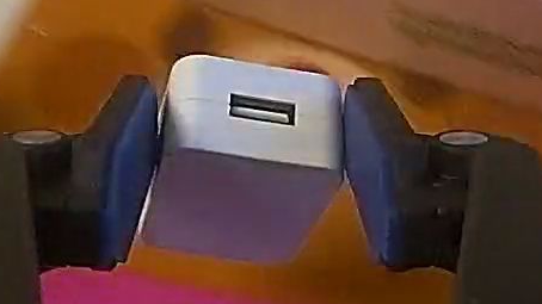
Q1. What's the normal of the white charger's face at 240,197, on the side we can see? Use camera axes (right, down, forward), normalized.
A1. (-0.11, 0.81, -0.58)

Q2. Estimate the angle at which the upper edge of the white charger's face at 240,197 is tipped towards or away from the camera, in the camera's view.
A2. towards the camera by 58°

